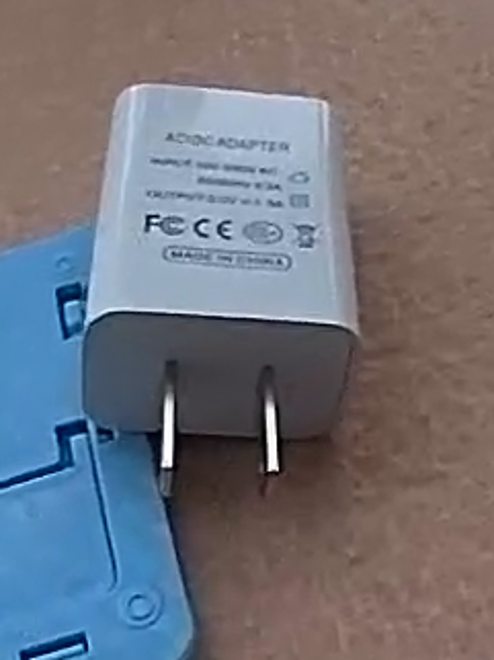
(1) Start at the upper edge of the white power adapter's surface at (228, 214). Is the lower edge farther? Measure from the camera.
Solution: Nope
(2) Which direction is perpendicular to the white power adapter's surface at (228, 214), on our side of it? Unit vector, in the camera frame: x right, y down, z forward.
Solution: x=0.11, y=-0.67, z=-0.73
